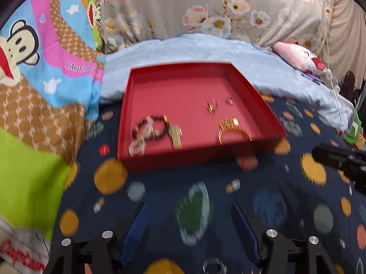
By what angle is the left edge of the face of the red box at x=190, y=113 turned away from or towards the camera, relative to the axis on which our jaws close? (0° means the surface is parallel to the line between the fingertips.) towards the camera by 2 degrees
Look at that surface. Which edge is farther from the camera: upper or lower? the upper edge
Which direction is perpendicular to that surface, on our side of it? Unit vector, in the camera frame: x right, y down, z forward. x=0.02, y=-0.64, z=-0.77
